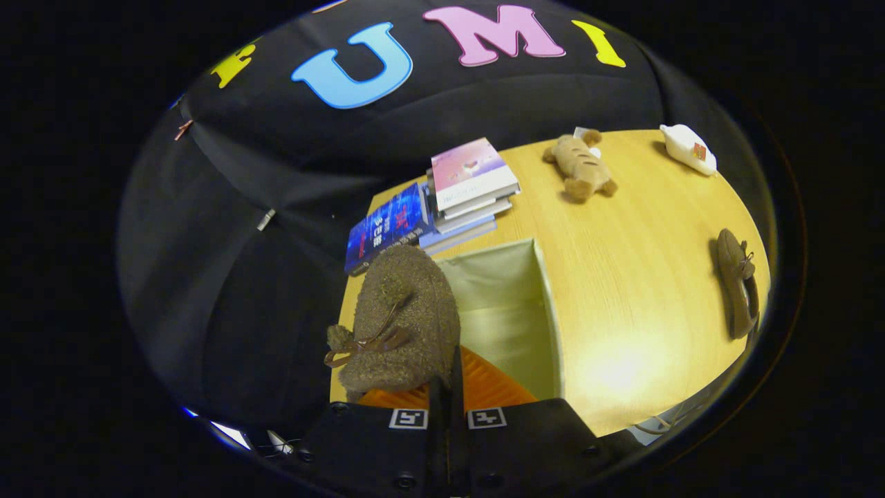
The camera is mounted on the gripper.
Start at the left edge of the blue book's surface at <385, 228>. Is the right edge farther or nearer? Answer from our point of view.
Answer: Nearer.
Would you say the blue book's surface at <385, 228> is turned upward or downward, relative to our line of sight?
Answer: Upward.
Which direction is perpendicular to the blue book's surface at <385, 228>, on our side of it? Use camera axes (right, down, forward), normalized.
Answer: (-0.57, -0.44, -0.69)
